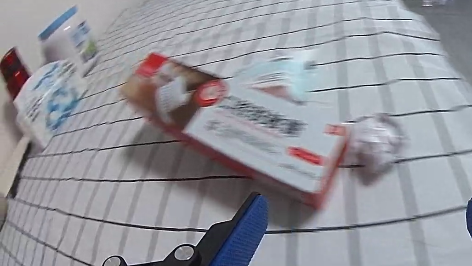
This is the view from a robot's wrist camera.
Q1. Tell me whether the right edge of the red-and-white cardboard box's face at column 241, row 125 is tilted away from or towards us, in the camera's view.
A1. towards us

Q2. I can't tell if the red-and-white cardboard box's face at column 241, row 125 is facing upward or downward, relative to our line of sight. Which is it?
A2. upward

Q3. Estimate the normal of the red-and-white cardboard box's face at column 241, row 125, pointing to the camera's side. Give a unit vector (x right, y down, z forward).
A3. (-0.26, -0.57, -0.78)

